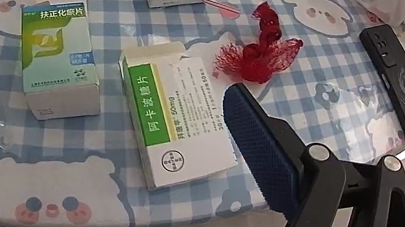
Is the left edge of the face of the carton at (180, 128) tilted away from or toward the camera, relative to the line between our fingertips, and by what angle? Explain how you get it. Normal (right, down, forward): x=0.31, y=-0.35, z=-0.88
Line between the fingertips: x=0.95, y=-0.06, z=0.31
Result: 2 degrees toward.
